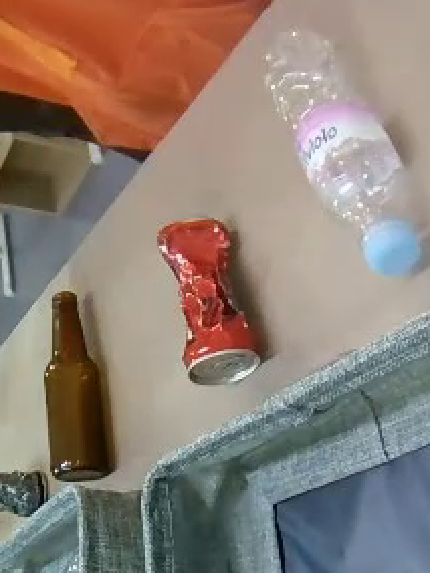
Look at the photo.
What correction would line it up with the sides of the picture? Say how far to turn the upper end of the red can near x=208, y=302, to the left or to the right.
Turn it 11 degrees right
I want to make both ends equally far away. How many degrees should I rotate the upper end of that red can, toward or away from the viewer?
Turn it 33 degrees toward the viewer
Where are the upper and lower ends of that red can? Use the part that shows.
x=191, y=219 and x=223, y=385
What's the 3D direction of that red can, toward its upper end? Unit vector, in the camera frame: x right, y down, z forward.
[-0.16, -0.81, 0.56]
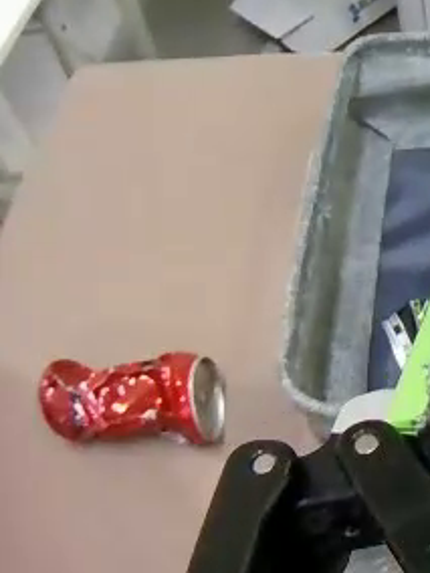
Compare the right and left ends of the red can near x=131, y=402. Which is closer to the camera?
Right
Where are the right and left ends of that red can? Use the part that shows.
x=225, y=397 and x=39, y=403
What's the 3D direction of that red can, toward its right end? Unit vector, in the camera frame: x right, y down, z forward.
[0.92, -0.12, -0.38]
